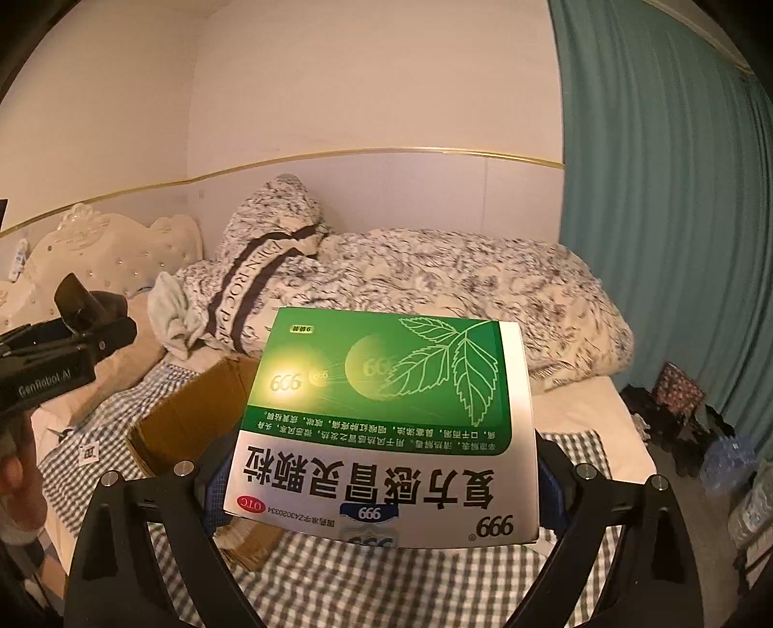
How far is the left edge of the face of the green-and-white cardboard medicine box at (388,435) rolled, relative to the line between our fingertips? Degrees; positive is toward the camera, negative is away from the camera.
-1
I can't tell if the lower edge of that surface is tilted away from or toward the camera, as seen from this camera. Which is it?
Toward.
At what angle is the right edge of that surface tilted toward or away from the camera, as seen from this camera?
0°.
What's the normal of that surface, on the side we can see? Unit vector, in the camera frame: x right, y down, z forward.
[-0.01, -0.61, -0.80]
